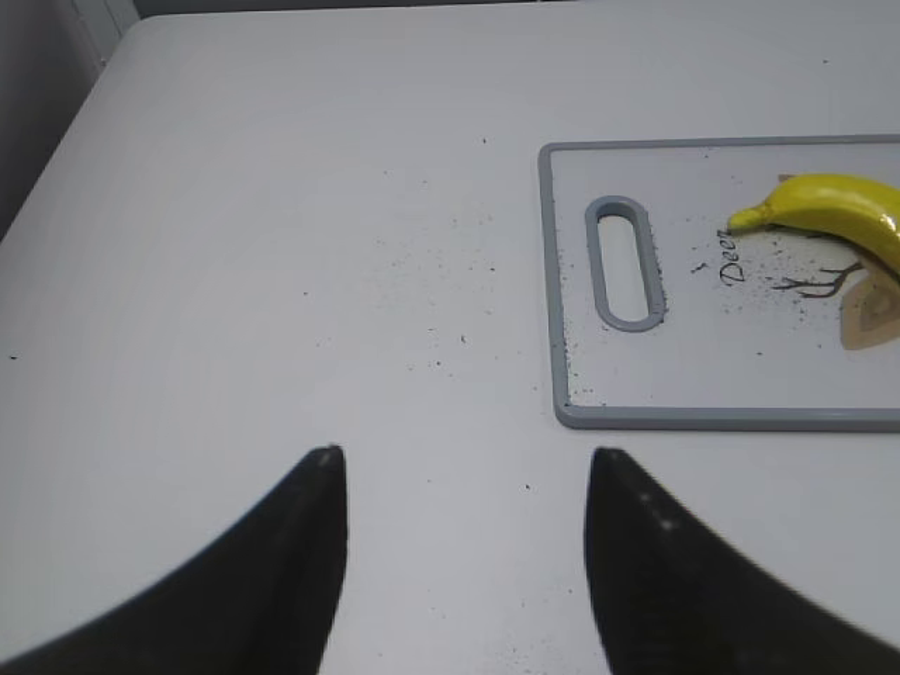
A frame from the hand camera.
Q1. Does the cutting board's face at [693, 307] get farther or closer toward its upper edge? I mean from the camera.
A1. farther

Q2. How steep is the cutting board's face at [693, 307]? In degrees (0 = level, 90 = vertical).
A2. 0°

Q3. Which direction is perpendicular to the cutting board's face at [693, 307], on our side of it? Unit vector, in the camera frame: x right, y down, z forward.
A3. (-0.07, -0.58, -0.81)

